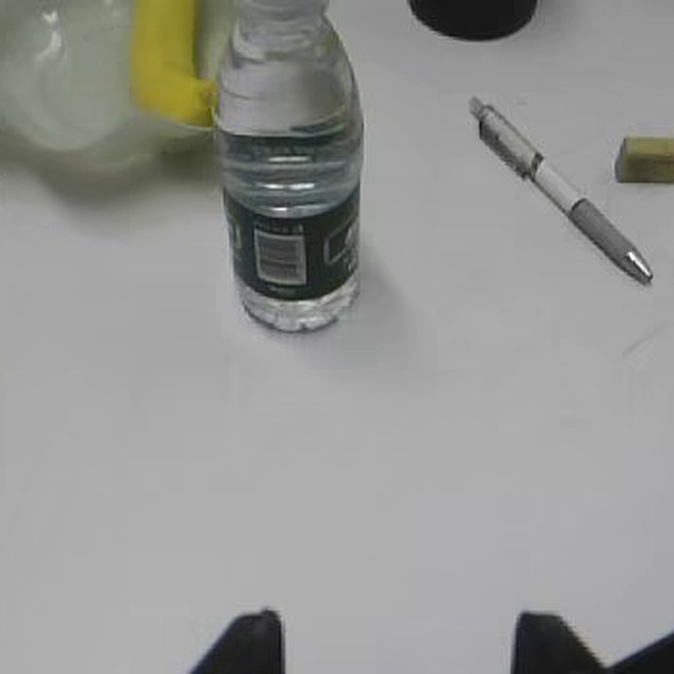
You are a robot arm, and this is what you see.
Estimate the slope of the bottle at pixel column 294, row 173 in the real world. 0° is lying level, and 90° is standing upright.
83°.
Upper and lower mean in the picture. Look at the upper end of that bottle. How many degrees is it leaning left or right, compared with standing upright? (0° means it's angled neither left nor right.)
Right by 2°.
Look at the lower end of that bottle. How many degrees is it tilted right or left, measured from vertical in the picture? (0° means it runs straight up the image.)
Right by 1°.
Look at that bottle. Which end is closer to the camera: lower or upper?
Upper.
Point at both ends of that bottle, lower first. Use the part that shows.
column 297, row 330 and column 290, row 0
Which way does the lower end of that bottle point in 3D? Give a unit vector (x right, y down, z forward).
[-0.02, 0.70, 0.72]
